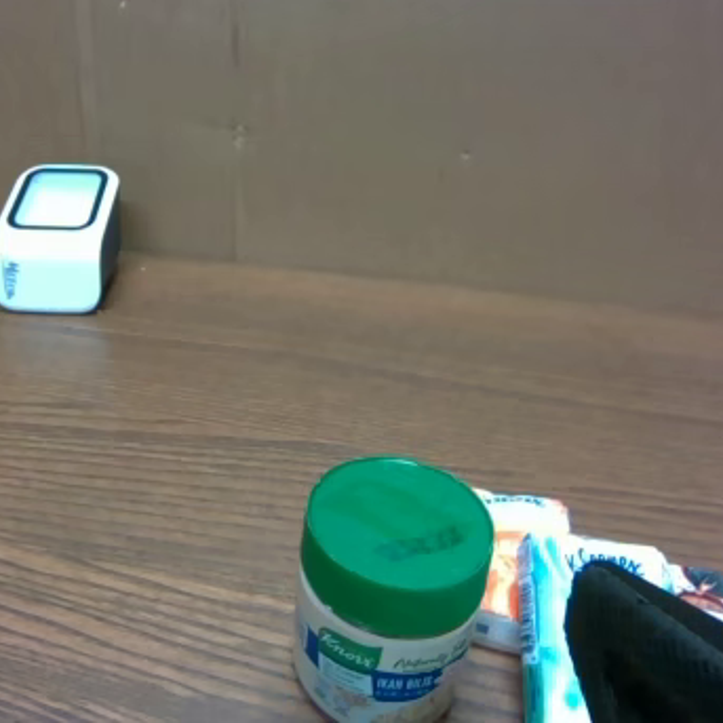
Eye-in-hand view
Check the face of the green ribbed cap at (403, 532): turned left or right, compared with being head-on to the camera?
Right.

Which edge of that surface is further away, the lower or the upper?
The upper edge.

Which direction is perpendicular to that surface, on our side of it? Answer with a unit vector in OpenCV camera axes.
(0.09, -0.81, -0.58)

